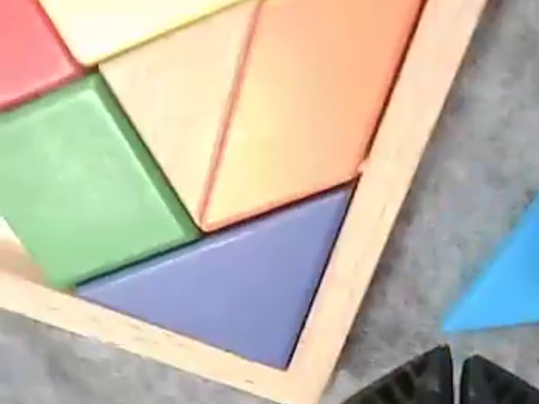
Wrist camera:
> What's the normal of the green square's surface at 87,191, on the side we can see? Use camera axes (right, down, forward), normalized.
[-0.32, 0.36, -0.88]
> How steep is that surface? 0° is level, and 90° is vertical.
1 degree
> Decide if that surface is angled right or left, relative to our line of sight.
left
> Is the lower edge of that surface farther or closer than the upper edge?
farther
